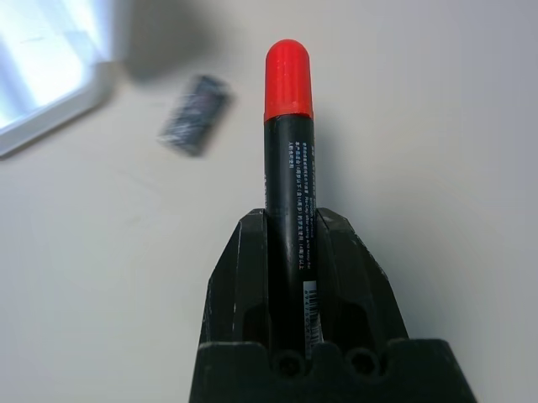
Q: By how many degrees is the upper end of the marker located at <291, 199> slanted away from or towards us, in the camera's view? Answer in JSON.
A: {"direction": "away", "degrees": 9}
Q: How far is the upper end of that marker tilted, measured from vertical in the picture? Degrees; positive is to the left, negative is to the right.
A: 2
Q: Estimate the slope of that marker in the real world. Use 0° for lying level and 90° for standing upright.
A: 0 degrees
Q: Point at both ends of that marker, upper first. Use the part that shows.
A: <284, 39> and <297, 358>
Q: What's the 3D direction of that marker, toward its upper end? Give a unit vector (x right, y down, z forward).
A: (-0.03, -0.99, 0.13)
